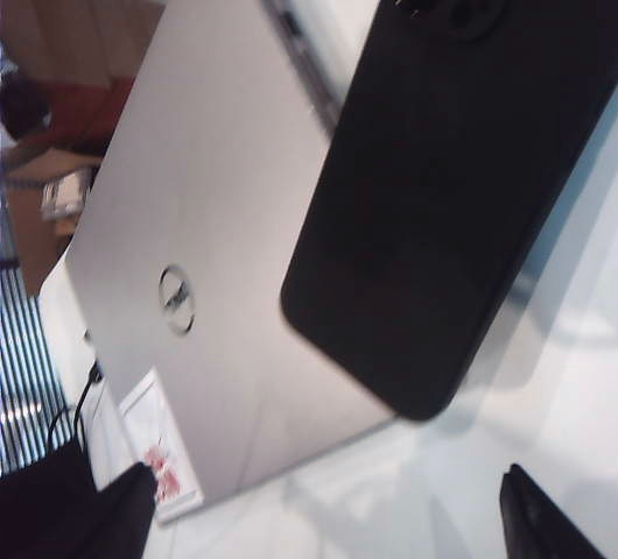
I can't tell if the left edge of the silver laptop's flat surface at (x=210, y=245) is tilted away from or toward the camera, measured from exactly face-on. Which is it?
Away.
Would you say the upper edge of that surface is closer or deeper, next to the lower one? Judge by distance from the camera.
Closer.
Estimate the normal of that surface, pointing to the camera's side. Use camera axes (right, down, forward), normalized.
(-0.77, 0.17, -0.62)
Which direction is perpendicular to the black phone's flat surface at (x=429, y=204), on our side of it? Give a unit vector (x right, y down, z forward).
(-0.65, 0.10, -0.75)
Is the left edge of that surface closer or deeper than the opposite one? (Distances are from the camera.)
Deeper.
